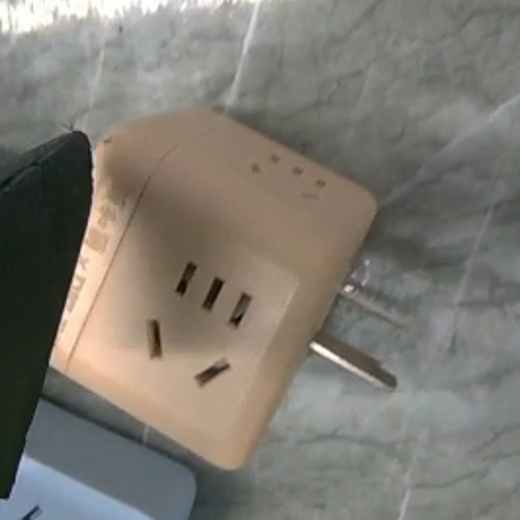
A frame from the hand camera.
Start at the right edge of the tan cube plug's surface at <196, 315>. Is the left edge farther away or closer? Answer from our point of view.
farther away
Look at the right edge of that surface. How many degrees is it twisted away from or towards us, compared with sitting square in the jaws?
towards by 10 deg
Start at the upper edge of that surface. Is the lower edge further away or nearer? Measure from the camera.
further away
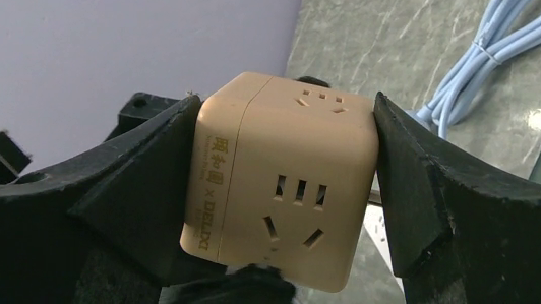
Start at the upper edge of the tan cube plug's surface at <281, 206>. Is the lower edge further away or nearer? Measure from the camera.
further away
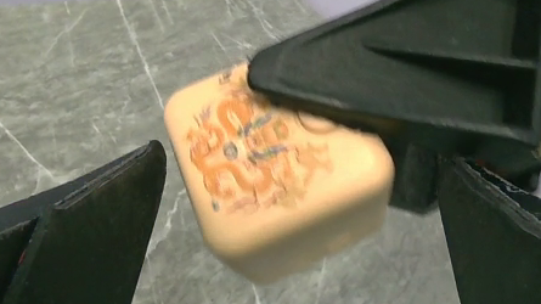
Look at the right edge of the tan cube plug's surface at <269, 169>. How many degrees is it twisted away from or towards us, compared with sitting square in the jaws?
towards by 2 deg
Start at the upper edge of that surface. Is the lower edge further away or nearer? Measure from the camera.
nearer
